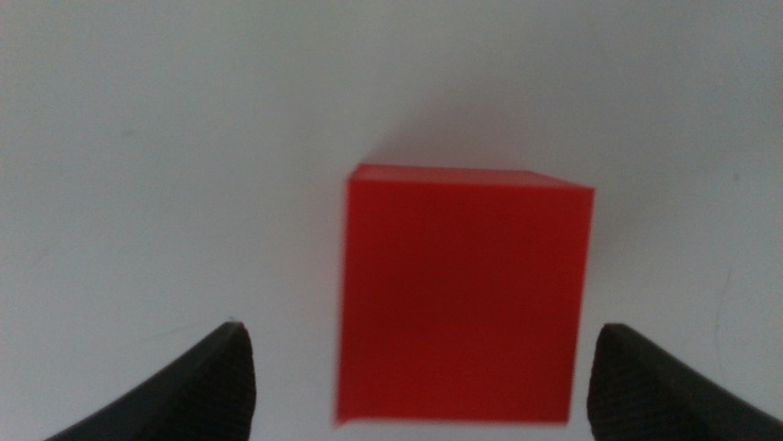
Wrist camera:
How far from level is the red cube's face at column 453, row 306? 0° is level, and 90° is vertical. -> 2°
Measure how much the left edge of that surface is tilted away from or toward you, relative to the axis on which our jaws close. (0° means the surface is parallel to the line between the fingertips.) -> toward by 2°
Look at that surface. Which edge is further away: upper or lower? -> lower
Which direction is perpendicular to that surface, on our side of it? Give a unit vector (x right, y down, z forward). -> [0.03, 0.16, -0.99]
